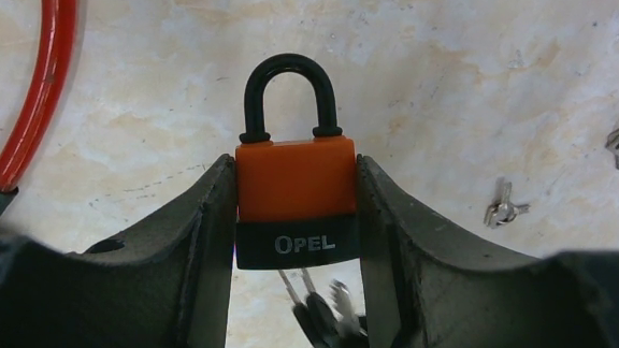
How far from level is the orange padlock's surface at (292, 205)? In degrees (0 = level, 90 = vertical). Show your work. Normal (right, down, forward): [0.11, 0.08, -0.99]
Up: [0.30, 0.52, -0.80]
Result: 30 deg
